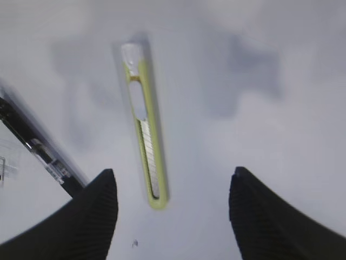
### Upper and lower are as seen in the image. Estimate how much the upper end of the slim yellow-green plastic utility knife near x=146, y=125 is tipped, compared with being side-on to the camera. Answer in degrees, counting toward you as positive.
22

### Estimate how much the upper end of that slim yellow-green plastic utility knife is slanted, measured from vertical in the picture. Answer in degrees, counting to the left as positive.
10

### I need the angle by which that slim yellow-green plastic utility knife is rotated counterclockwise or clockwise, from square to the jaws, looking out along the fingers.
Counterclockwise by 8°

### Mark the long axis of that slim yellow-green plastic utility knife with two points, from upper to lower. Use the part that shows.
x=131, y=42 and x=160, y=209

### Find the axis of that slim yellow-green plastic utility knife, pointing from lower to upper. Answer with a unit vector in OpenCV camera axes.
(-0.13, -0.92, -0.36)

